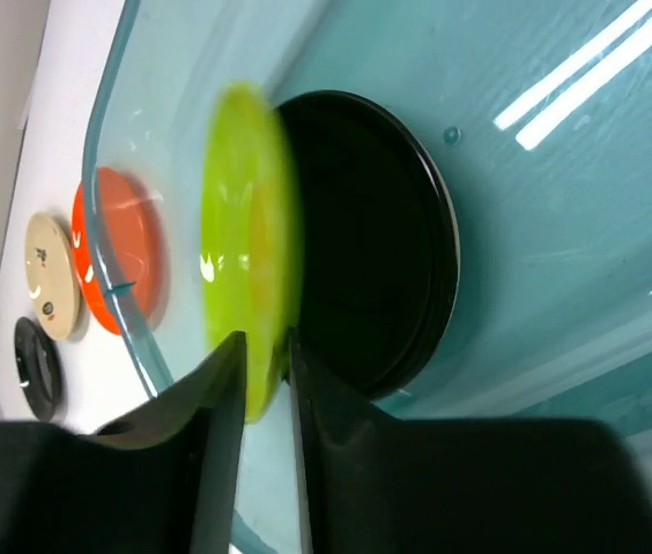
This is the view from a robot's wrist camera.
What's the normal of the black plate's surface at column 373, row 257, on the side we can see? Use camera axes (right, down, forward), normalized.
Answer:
(-0.57, 0.09, -0.82)
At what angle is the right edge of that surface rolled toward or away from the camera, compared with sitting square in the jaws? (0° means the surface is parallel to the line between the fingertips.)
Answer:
toward the camera by 39°
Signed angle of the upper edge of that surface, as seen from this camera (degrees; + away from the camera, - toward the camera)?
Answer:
-3
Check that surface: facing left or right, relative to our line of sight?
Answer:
left
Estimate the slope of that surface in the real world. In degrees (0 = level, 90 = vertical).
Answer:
6°
